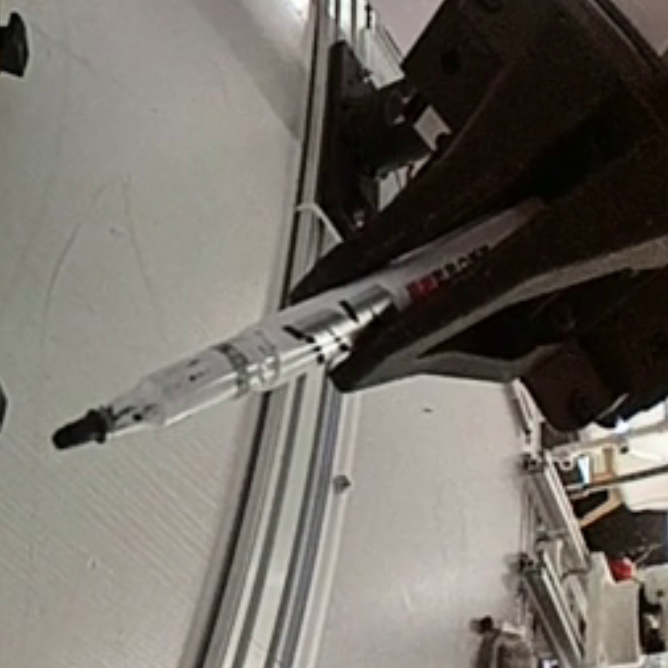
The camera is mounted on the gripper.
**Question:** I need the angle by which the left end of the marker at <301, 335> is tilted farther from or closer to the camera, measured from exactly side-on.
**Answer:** 47° closer to the camera.

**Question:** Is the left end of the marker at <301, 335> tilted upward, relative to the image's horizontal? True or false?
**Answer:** False.

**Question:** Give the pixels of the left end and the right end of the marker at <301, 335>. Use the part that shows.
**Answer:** <55, 446> and <539, 206>

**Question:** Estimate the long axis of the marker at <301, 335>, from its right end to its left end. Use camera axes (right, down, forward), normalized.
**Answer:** [-0.65, 0.32, -0.69]

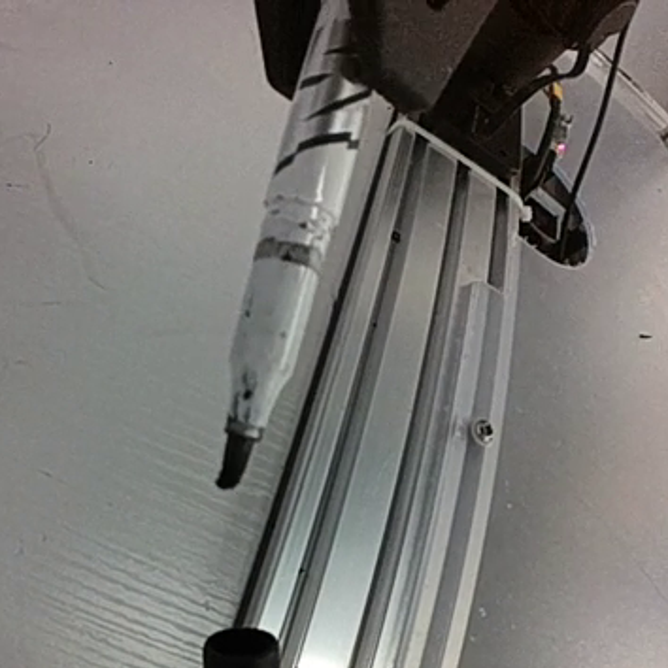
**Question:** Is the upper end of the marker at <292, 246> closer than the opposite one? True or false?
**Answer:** False.

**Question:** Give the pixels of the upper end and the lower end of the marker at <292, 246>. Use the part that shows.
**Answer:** <353, 2> and <232, 490>

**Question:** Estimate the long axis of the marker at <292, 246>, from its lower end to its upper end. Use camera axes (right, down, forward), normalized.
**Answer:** [0.23, -0.96, 0.15]

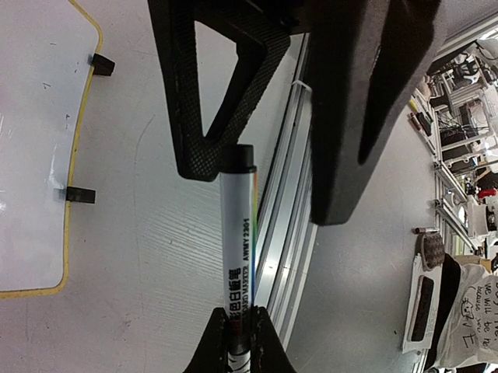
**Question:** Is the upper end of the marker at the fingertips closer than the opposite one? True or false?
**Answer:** True.

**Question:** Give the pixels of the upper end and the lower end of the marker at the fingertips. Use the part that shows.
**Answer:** <239, 144> and <238, 372>

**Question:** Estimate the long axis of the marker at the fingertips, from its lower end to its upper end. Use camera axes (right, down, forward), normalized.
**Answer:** [0.01, -0.98, -0.21]

